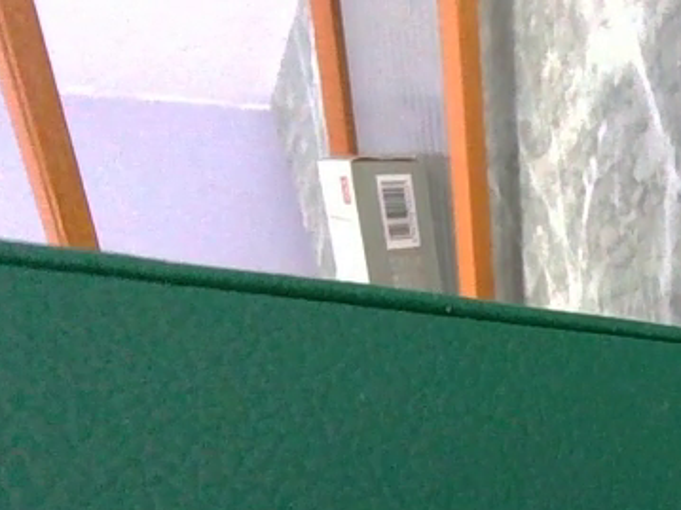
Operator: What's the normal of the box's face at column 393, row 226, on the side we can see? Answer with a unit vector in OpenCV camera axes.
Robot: x=0.22, y=0.07, z=-0.97
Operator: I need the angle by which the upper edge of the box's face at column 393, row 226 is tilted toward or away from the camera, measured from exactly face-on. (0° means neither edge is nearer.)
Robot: 2 deg toward
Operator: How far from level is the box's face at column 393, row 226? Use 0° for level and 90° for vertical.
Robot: 88 deg
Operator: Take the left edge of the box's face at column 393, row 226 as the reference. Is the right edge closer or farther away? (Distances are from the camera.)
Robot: farther away
